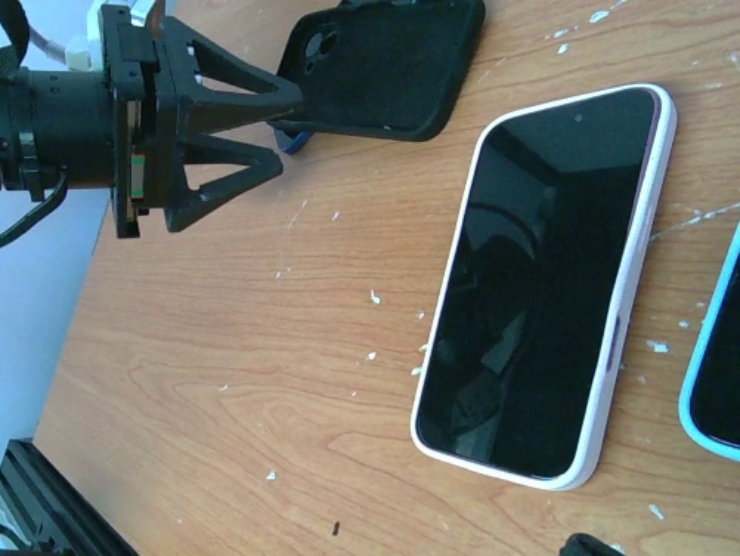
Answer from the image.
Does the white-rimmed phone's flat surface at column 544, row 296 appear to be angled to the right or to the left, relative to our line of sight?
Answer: Left.
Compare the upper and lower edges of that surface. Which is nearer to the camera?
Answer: Lower.
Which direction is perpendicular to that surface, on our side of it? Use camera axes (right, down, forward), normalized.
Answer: x=-0.65, y=-0.33, z=-0.68
